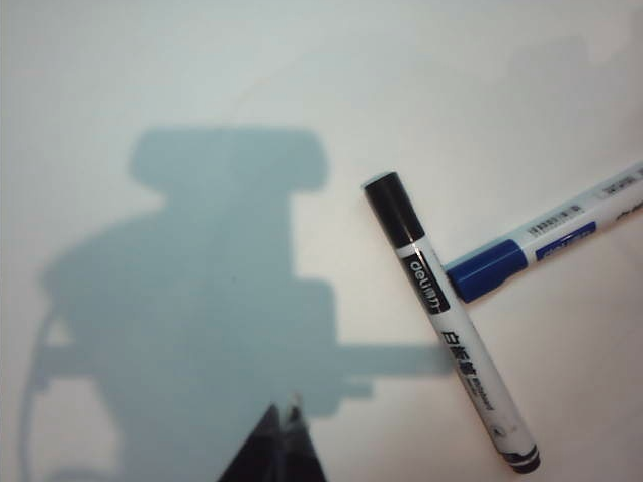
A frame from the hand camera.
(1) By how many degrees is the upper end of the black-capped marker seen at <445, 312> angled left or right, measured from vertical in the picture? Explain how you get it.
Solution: Ends: upper <376, 177>; lower <528, 472>
Result: Left by 27°
